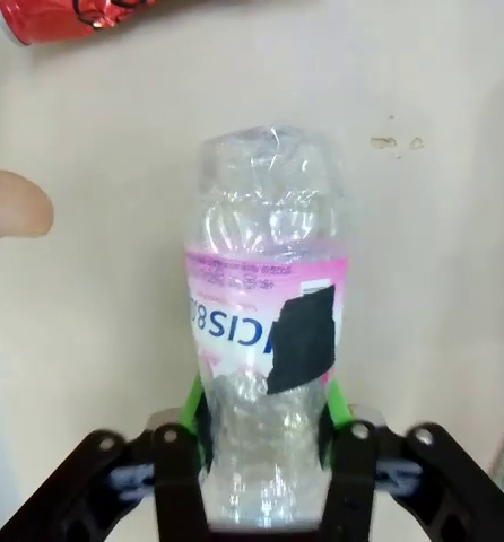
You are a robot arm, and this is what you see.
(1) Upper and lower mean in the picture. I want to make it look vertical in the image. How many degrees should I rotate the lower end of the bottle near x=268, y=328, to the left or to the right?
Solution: 0 deg.
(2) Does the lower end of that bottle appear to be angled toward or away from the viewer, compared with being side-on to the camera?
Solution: Away from the viewer.
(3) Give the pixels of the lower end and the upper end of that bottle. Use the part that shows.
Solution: x=264, y=529 and x=267, y=127
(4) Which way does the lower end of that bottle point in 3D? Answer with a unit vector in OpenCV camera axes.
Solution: x=0.01, y=0.98, z=0.20
